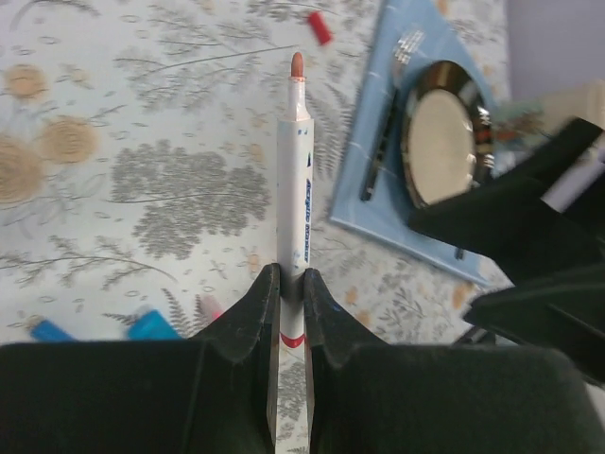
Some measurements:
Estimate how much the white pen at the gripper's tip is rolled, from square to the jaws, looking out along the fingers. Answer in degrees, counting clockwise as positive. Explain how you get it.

Ends: upper (297, 52); lower (291, 347)
Axis, lower to upper (right, down, forward): [0.03, -0.94, -0.34]
Fingers: [-0.01, -0.76, 0.65]
Result: 1

